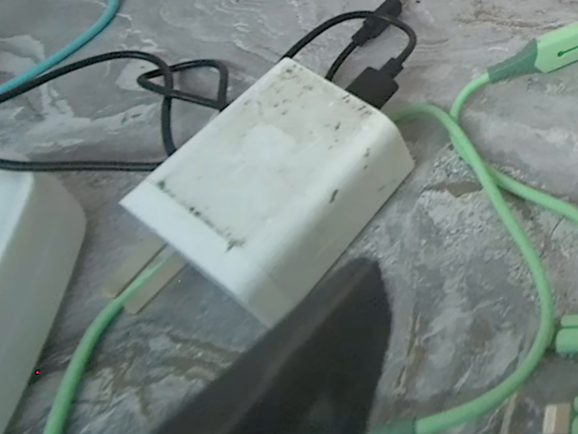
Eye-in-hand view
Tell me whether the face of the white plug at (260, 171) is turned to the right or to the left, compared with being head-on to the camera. left
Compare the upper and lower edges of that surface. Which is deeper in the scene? upper
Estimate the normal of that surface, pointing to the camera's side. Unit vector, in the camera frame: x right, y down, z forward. [-0.36, -0.48, -0.80]
